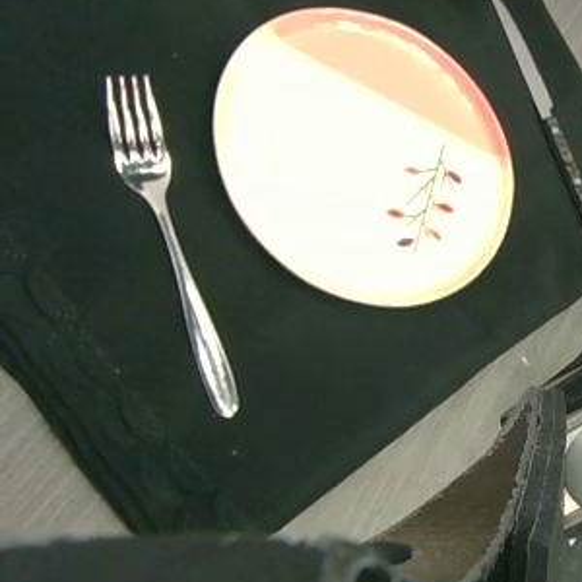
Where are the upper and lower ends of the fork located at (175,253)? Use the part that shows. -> (115,75) and (231,416)
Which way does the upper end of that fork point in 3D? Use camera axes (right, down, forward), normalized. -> (-0.29, -0.95, 0.13)
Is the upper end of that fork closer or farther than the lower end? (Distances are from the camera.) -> farther
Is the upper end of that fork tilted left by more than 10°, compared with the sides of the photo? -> yes
